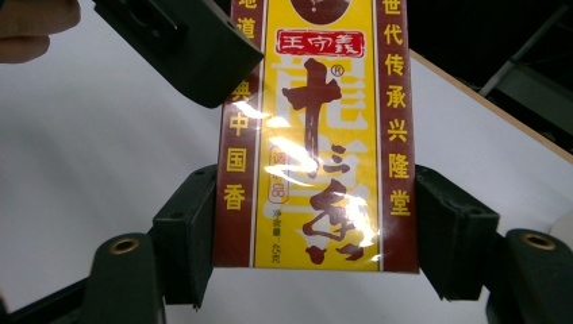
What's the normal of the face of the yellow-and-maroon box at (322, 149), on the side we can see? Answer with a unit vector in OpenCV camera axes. [-0.01, -0.23, -0.97]
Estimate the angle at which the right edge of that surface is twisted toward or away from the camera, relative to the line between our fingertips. 1 degree toward the camera
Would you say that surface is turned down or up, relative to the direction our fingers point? up
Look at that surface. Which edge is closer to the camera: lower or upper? the lower edge
